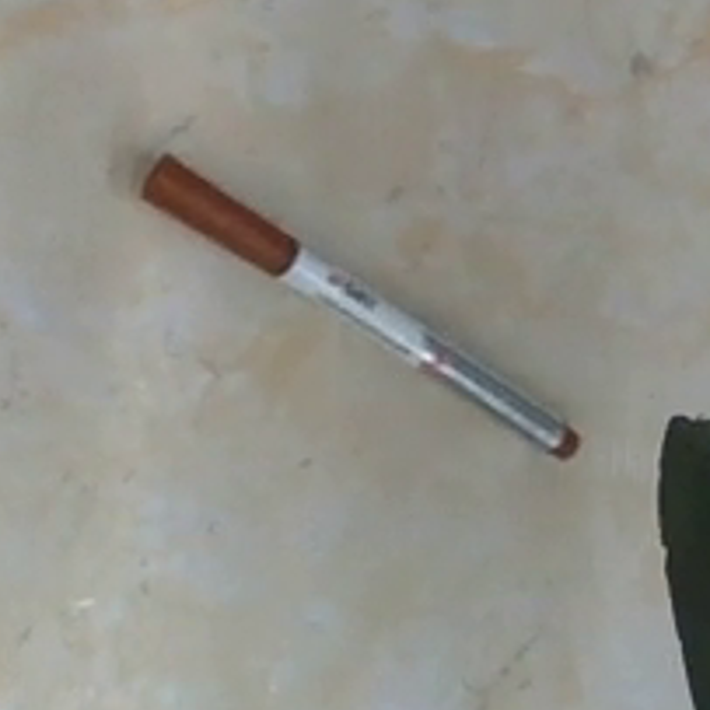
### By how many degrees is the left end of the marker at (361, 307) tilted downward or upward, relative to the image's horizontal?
upward by 33°

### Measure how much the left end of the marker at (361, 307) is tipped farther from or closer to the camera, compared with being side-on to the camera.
closer to the camera by 32°

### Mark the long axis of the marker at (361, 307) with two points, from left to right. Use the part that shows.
(149, 171) and (579, 447)

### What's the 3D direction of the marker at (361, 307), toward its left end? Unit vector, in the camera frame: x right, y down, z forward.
(-0.72, -0.45, -0.53)

